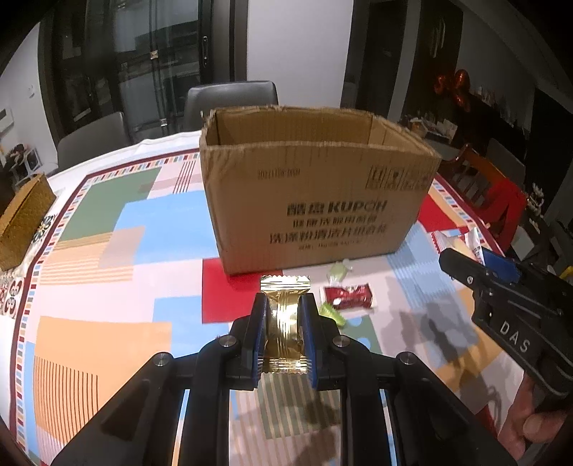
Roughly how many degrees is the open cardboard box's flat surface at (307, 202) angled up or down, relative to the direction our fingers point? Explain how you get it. Normal (right, down, forward): [0.19, 0.70, -0.69]
Fingers: [-0.02, -0.22, 0.98]
Result: 33° down
